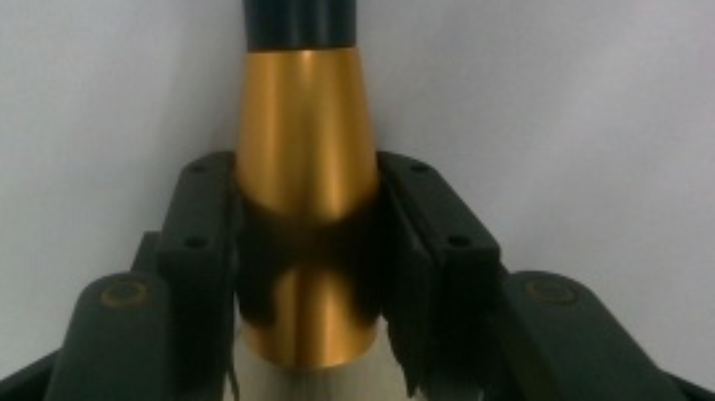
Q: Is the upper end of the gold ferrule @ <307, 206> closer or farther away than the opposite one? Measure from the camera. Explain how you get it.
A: Ends: upper <311, 49>; lower <304, 368>
Axis, lower to upper (right, down, forward): [0.03, -0.99, -0.16]
Result: closer
